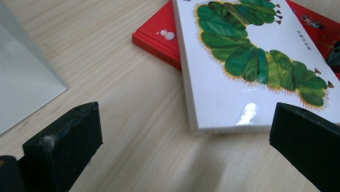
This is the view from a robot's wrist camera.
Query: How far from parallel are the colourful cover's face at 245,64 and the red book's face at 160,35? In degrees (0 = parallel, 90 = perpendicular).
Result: 3 deg.
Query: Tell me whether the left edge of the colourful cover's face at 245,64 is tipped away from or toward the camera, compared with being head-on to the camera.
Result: Toward the camera.
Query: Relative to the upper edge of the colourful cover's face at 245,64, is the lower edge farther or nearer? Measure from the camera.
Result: Nearer.
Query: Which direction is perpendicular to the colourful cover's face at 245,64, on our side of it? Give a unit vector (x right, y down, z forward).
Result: [0.14, -0.49, -0.86]
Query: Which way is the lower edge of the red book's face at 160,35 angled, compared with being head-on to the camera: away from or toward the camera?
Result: Toward the camera.
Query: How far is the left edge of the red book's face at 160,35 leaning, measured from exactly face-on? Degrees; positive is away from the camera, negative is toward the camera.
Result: -8
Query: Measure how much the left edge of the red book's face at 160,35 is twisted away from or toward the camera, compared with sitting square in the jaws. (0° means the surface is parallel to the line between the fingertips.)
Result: Toward the camera by 8 deg.
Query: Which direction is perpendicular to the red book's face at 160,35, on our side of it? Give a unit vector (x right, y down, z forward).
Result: [0.14, -0.44, -0.89]
